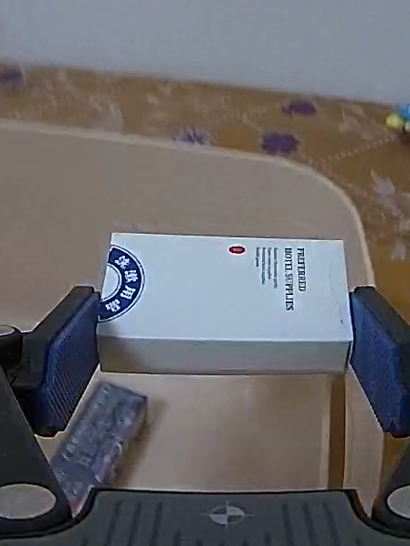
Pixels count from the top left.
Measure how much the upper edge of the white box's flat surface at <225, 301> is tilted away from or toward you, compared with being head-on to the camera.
35° away

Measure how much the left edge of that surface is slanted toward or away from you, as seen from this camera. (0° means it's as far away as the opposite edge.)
4° toward

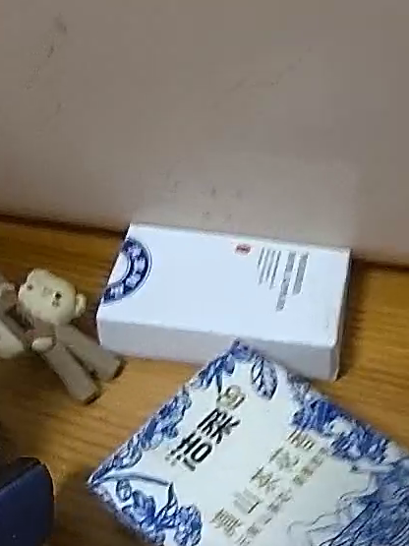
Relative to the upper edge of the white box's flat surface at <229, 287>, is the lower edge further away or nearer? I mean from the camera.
Nearer

